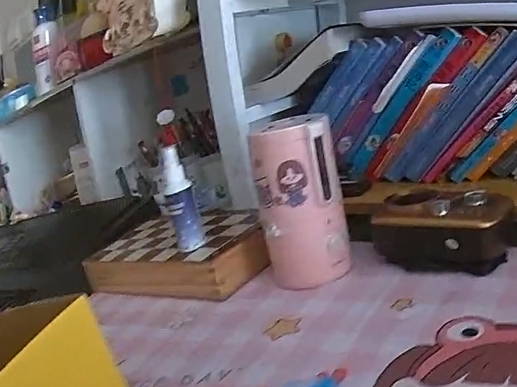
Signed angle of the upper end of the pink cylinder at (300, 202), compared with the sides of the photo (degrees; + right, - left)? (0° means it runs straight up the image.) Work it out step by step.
Ends: upper (286, 118); lower (317, 286)
Result: -10
